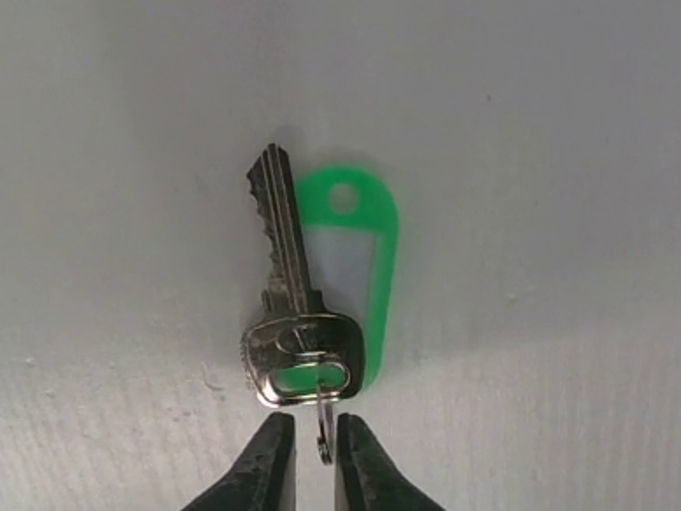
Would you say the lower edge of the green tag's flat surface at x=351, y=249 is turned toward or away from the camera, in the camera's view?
away

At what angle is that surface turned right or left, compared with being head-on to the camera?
right by 4°

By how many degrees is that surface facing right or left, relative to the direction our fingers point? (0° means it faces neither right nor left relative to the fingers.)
right by 2°

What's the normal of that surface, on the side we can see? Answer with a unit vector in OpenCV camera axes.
x=0.06, y=0.31, z=-0.95

